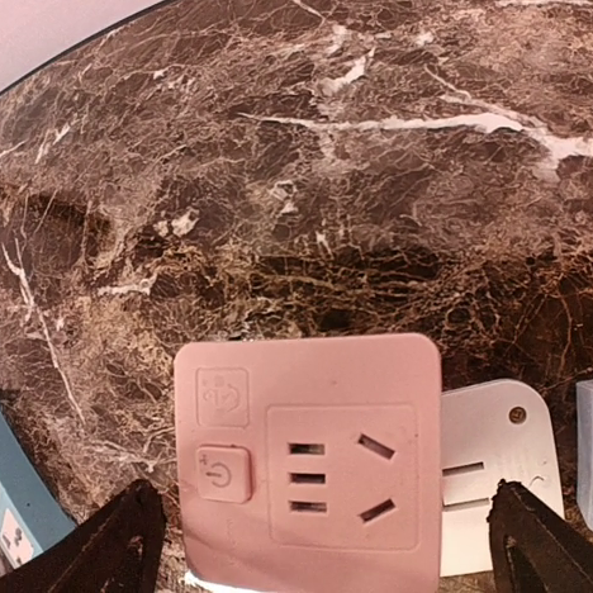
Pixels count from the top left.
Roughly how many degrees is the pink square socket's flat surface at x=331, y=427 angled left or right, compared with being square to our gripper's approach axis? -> Left by 15 degrees
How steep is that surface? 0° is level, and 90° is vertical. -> 8 degrees
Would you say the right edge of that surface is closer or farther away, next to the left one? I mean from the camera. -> Closer
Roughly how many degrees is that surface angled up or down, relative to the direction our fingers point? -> Up by 36 degrees
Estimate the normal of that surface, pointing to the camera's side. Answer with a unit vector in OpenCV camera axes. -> (-0.29, -0.16, -0.95)
